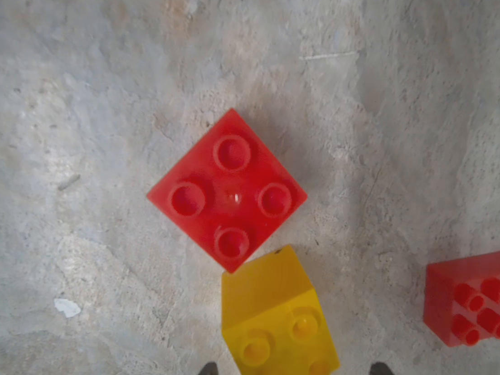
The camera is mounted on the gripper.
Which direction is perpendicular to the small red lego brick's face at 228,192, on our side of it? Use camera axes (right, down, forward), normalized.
[0.07, 0.25, -0.97]
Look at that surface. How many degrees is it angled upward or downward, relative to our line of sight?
15° down
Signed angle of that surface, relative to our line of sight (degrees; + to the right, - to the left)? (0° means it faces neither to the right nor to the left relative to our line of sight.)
0
